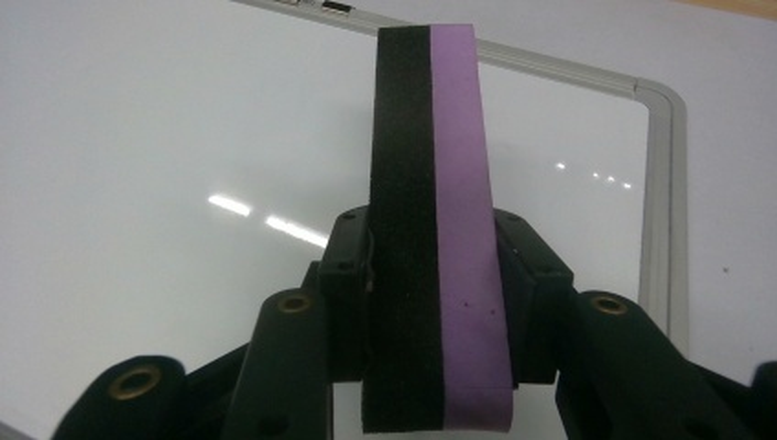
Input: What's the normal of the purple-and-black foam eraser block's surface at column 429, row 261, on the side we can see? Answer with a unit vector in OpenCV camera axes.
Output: [-0.03, -0.45, -0.89]
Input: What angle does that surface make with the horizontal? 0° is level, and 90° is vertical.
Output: 3°
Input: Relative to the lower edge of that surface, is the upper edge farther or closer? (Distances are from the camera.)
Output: farther
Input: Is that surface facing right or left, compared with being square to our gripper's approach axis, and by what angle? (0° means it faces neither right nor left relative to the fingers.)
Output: left by 3°
